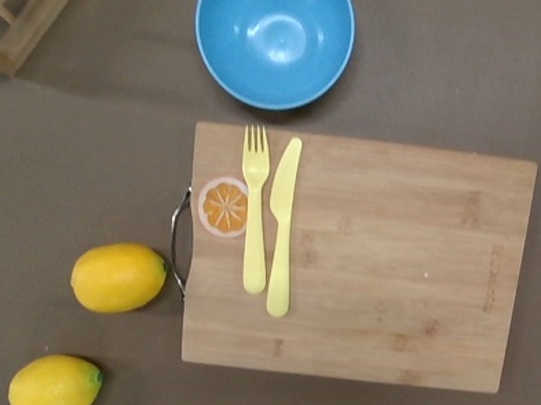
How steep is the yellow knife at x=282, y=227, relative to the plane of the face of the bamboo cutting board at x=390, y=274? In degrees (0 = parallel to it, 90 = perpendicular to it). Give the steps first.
Ends: upper x=287, y=137; lower x=278, y=316
Axis, lower to upper (right, down, forward): (0.06, -1.00, -0.05)
Other normal: (-0.12, 0.06, -0.99)
Result: 1 deg

